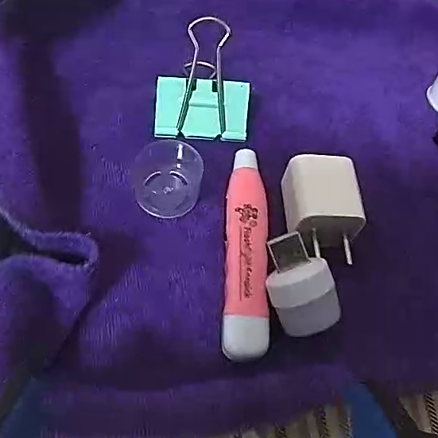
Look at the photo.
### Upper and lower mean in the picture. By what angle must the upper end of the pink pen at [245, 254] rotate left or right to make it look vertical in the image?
0°

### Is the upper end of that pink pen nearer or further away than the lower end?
Further away

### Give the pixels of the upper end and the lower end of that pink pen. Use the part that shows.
[245, 149] and [244, 360]

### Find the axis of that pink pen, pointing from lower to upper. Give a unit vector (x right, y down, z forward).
[0.03, -0.87, 0.50]

